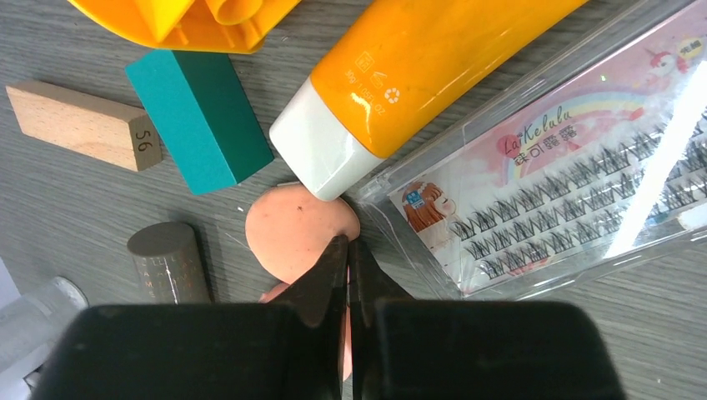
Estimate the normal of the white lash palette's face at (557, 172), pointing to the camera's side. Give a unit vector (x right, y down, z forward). (-0.35, 0.45, -0.82)
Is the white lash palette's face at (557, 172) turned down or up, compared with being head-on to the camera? Down
